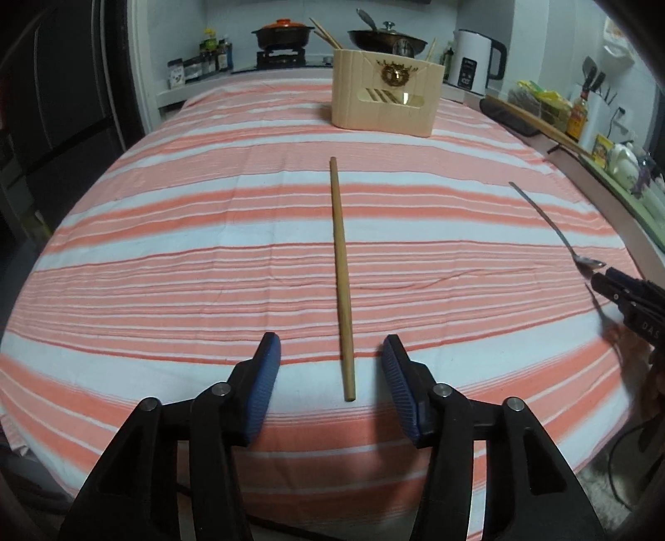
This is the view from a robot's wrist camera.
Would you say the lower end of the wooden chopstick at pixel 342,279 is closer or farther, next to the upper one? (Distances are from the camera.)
closer
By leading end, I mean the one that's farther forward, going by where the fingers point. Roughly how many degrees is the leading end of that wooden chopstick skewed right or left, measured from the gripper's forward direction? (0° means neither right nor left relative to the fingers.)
left by 2 degrees
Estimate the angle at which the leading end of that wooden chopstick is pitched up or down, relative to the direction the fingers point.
up by 35 degrees
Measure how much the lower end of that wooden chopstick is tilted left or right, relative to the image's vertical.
right by 4 degrees
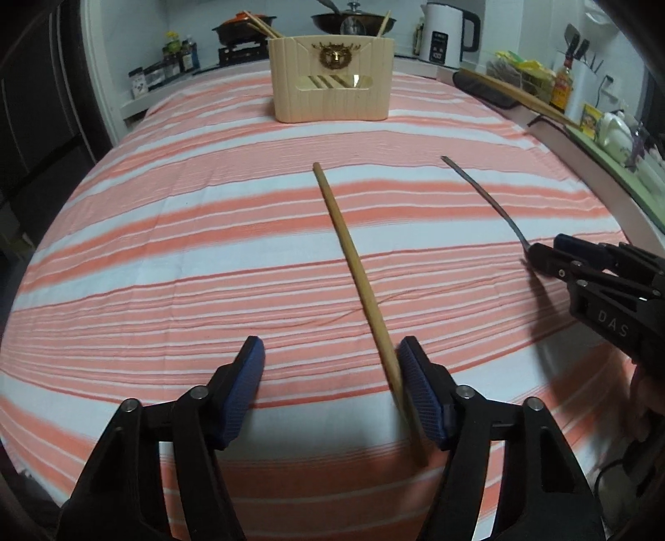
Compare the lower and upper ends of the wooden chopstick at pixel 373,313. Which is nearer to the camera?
lower
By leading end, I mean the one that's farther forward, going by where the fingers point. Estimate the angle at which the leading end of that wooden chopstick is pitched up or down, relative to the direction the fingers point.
up by 38 degrees
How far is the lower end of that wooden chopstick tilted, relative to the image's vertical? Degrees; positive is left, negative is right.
-20
